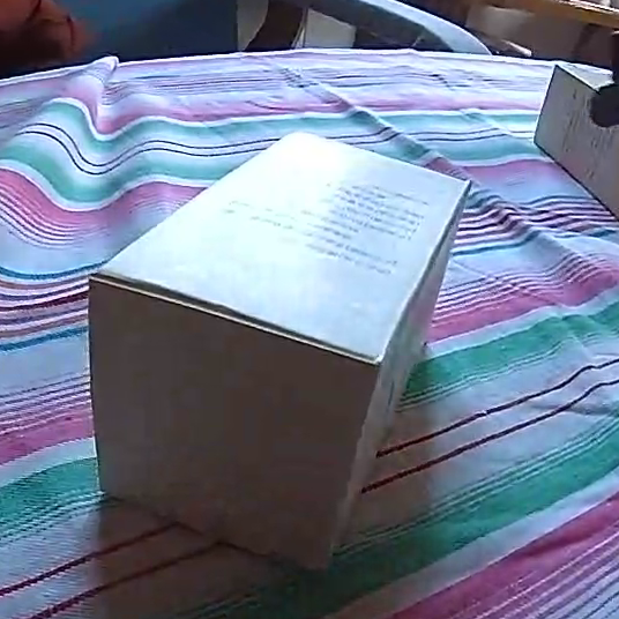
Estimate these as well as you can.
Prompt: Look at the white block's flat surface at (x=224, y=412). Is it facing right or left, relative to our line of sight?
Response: left

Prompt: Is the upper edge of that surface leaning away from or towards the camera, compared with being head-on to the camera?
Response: towards the camera

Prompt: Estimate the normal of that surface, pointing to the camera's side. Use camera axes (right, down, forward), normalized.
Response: [-0.29, 0.45, -0.84]

